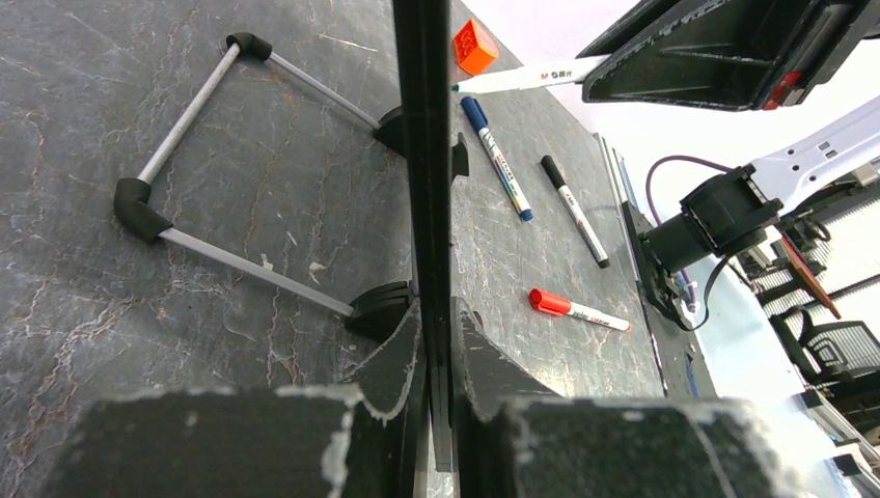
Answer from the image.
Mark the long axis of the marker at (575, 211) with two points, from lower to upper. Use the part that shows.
(607, 267) and (544, 156)
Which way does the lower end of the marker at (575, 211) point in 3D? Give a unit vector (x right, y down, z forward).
[0.38, 0.86, -0.34]
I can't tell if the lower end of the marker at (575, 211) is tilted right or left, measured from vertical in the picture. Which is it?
right
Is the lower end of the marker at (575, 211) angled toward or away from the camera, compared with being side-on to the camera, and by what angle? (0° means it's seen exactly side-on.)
toward by 17 degrees
